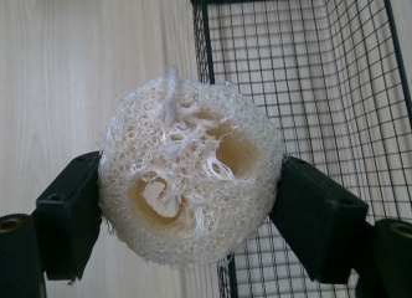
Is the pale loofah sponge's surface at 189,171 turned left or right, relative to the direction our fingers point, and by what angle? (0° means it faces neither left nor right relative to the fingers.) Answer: 1° right
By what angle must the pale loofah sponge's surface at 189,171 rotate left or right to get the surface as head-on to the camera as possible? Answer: Turn it 8° left
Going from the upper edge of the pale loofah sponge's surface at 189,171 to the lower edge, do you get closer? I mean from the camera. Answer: Nope
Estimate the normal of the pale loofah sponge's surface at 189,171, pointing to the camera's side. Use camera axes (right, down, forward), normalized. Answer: x=0.19, y=0.08, z=-0.98
